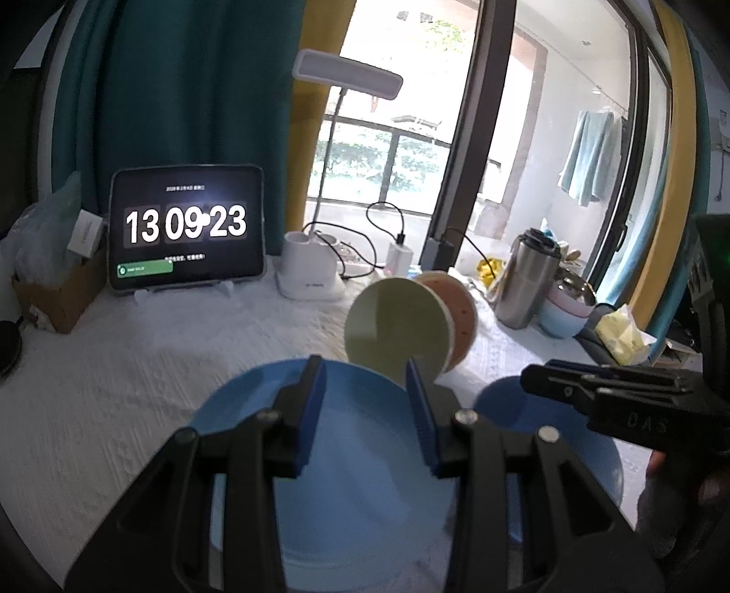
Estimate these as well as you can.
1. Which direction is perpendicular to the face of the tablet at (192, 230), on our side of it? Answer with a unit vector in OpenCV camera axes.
x=0.57, y=0.04, z=-0.82
